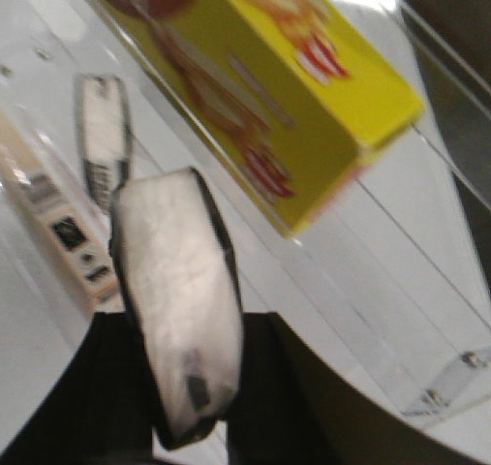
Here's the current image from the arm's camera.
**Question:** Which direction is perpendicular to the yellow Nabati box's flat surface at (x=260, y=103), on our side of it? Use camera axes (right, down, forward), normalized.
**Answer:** (-0.72, 0.53, -0.44)

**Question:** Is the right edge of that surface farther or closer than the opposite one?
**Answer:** Closer

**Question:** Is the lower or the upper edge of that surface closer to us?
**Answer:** Upper

